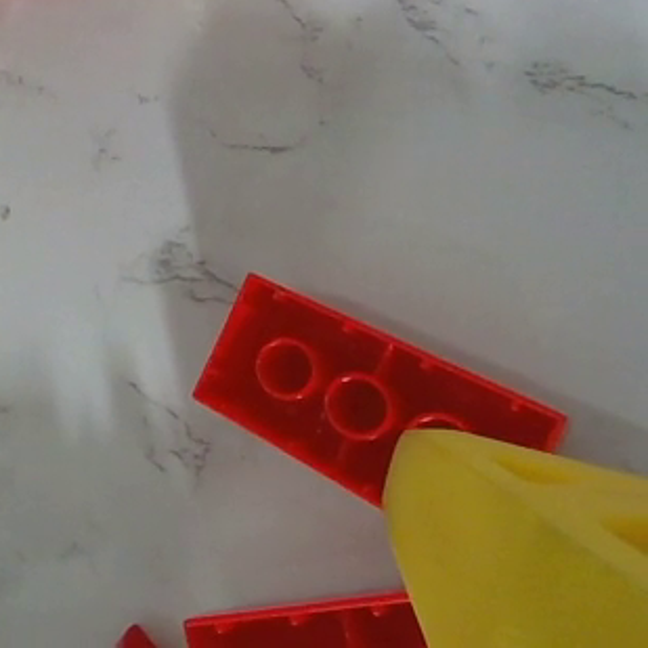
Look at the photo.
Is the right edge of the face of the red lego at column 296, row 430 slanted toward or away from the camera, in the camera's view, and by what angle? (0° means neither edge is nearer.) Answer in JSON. {"direction": "toward", "degrees": 14}
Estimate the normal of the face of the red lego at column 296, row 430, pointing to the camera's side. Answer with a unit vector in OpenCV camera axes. x=-0.22, y=-0.11, z=-0.97
